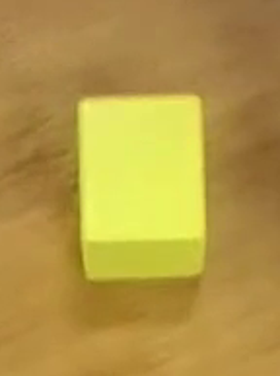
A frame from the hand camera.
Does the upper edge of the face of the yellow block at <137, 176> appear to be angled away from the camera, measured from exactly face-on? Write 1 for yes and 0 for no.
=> 1
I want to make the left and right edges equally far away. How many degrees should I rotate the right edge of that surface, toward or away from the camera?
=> turn it toward the camera by 9 degrees
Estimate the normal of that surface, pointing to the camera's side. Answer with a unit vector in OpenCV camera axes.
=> (0.15, -0.37, -0.92)
